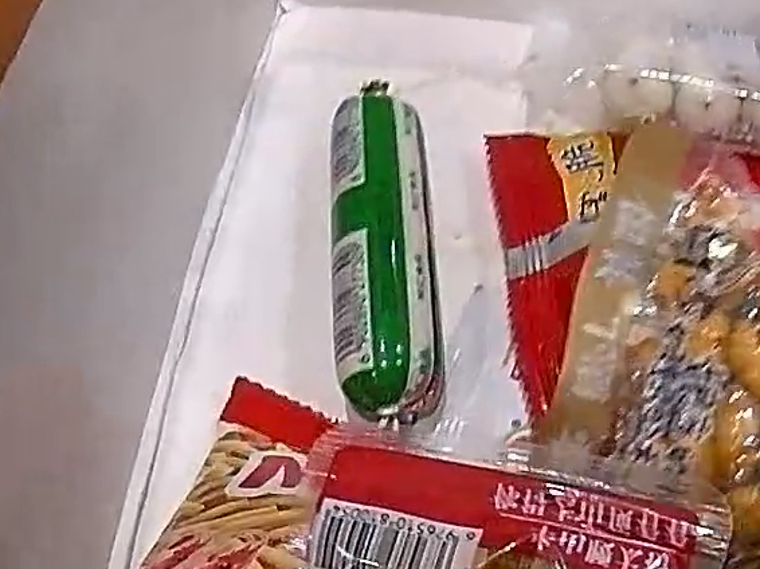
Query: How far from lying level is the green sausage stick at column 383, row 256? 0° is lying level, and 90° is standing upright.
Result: 1°
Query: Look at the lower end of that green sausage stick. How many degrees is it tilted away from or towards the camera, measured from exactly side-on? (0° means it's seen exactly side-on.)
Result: 31° towards the camera
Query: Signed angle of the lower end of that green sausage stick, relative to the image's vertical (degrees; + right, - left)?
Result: 3
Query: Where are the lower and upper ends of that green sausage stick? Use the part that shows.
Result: column 393, row 430 and column 373, row 82
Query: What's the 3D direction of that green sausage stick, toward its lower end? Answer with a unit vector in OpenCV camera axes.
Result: (0.05, 0.88, -0.47)
